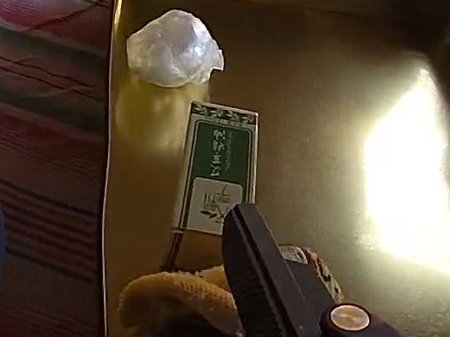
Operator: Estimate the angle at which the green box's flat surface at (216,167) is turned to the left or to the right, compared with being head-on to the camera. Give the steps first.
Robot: Normal (right, down, forward): (0.21, -0.62, -0.76)
Result: 15 degrees to the right
